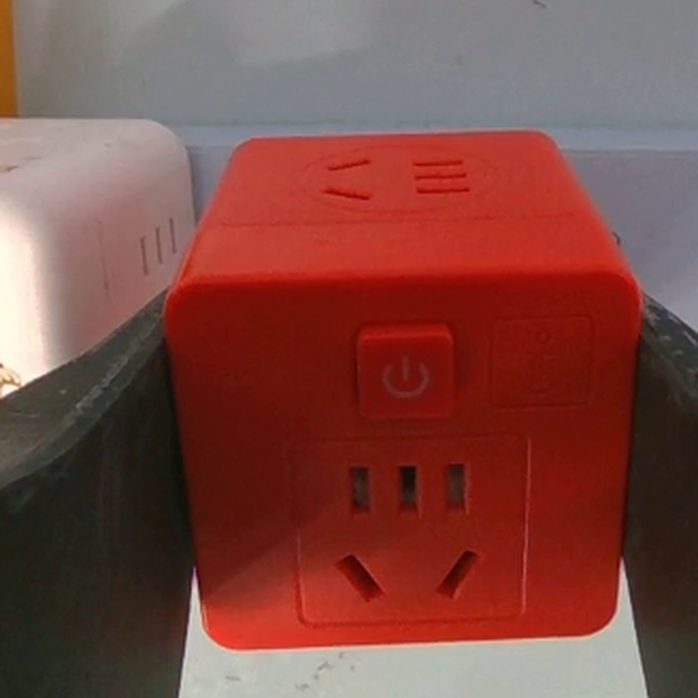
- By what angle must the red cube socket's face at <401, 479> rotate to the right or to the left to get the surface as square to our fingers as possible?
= Turn it 3 deg left.
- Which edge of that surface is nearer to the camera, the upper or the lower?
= Upper.
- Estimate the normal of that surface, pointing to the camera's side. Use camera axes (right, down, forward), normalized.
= (-0.03, 0.44, -0.90)
